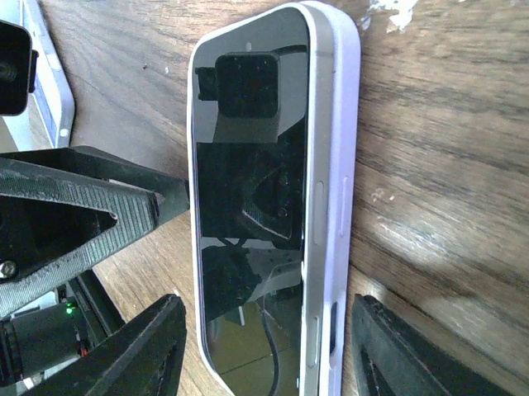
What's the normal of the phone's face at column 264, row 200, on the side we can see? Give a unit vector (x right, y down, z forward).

x=-0.72, y=0.15, z=-0.68

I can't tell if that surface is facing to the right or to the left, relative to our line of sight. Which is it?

Left

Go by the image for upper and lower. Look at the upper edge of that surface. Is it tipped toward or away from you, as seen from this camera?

Toward

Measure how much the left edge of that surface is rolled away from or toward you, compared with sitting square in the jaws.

46 degrees away

